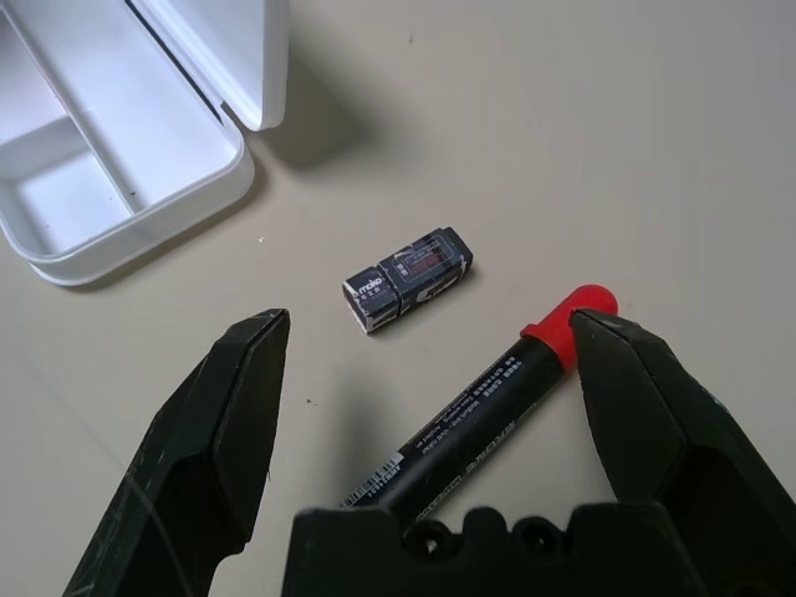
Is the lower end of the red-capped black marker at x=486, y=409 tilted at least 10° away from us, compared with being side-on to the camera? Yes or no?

no

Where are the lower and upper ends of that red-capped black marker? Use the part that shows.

x=366, y=534 and x=603, y=286

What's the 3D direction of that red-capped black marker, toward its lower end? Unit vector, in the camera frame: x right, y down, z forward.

(-0.72, 0.62, -0.31)

